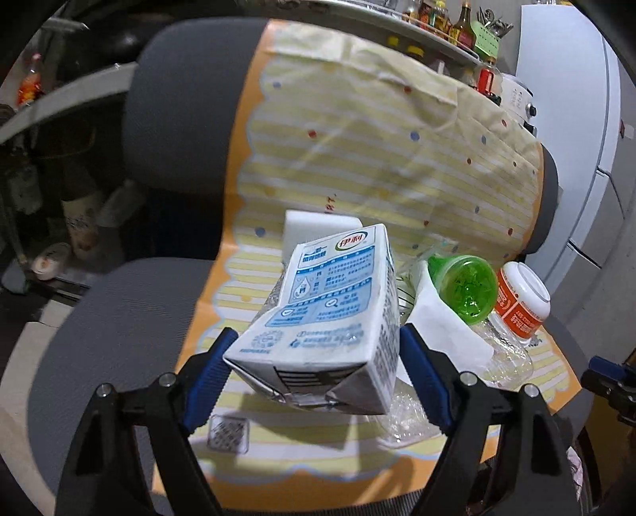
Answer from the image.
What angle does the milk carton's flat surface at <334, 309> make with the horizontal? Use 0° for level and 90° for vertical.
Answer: 32°
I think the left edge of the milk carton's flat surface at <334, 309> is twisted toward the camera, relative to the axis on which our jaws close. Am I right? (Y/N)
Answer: N
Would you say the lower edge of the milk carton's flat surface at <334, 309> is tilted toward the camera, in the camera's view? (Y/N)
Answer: Y
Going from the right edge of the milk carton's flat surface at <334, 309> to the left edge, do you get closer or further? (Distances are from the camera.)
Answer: further
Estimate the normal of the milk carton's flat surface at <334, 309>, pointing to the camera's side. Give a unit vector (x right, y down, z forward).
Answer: (-0.35, -0.83, -0.44)
